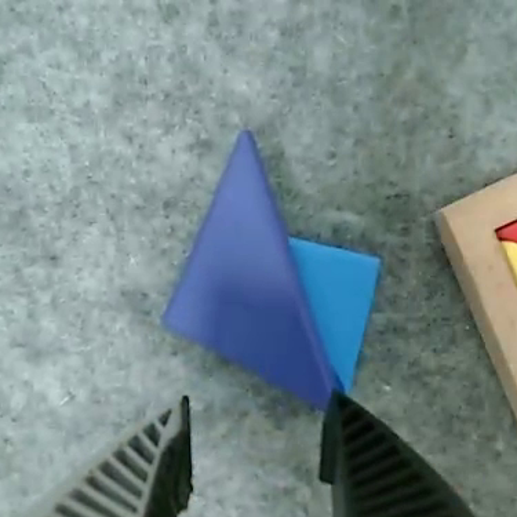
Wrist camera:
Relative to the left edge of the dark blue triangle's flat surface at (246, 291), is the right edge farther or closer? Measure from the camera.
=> Closer.
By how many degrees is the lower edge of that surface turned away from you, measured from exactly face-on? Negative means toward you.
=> 3
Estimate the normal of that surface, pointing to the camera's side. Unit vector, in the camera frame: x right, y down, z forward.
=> x=-0.13, y=0.00, z=-0.99
